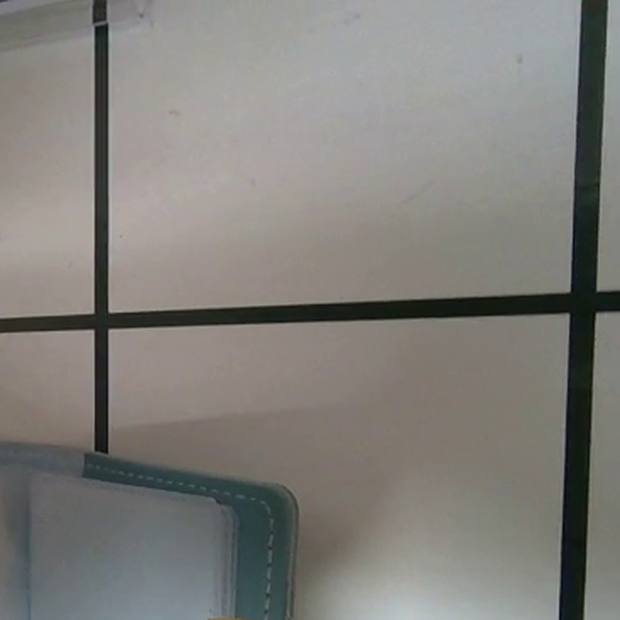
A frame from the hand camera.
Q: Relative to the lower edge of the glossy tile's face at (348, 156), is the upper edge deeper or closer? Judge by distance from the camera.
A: Deeper
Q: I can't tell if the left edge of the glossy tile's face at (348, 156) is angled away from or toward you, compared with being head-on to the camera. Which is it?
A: Away
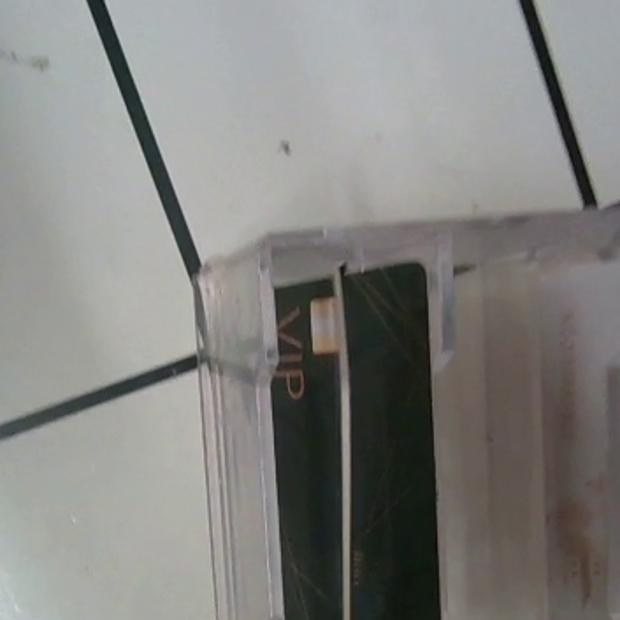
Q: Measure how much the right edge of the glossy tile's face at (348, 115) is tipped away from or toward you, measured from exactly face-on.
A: Away by 5 degrees
